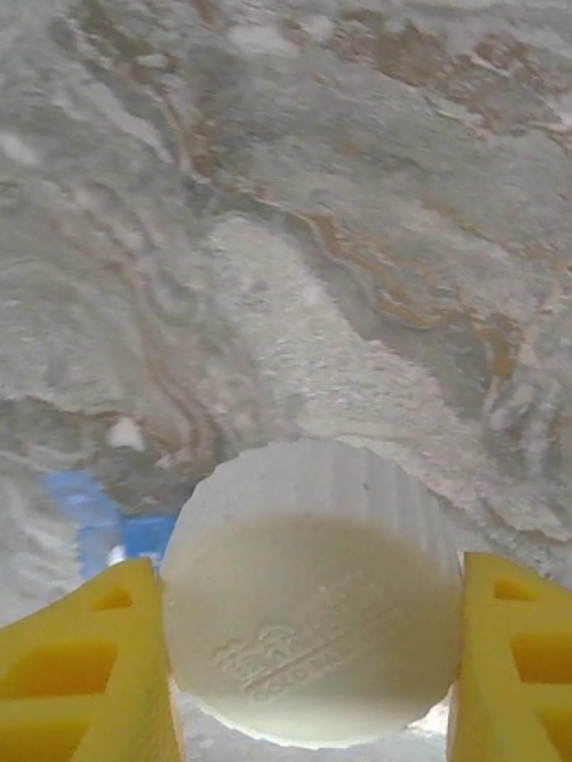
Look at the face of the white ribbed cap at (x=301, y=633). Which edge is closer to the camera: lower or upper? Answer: The upper edge.
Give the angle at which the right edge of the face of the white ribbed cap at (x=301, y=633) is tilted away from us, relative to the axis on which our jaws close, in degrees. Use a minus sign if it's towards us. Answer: -7
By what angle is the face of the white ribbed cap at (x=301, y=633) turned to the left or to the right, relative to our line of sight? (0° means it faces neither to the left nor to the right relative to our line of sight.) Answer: To the left by 9 degrees.
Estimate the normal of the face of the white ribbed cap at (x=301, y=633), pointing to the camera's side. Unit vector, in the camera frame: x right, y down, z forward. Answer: x=-0.14, y=0.38, z=-0.92
